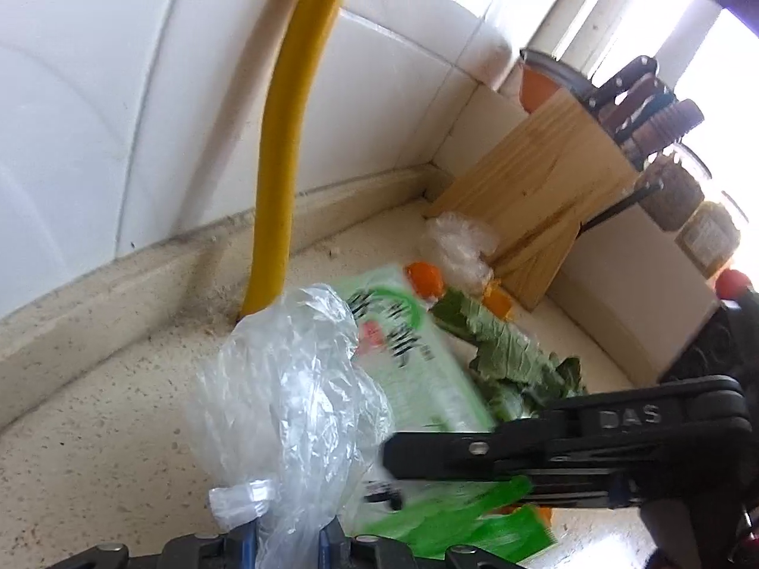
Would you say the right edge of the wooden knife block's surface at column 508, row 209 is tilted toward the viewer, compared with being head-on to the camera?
Yes
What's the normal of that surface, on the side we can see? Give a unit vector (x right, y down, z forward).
x=-0.47, y=0.25, z=-0.84
